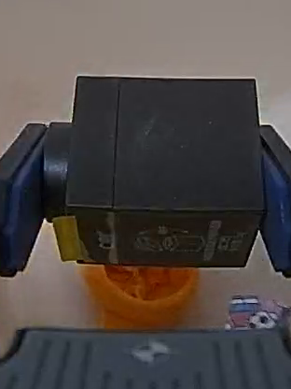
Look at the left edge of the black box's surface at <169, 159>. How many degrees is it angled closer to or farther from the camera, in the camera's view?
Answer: 0 deg
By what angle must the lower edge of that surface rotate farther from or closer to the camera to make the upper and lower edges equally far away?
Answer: turn it farther from the camera by 34 deg
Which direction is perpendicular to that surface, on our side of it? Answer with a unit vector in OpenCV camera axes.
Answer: (-0.02, -0.51, -0.86)
